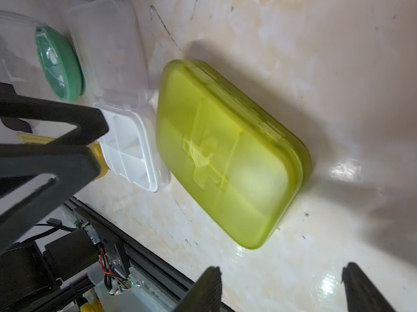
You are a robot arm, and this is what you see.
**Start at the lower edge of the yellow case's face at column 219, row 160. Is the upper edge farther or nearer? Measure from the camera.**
Nearer.

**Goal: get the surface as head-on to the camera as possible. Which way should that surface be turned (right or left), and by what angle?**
Turn it 50 deg right.

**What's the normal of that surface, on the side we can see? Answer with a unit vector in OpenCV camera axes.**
(-0.76, 0.29, -0.58)

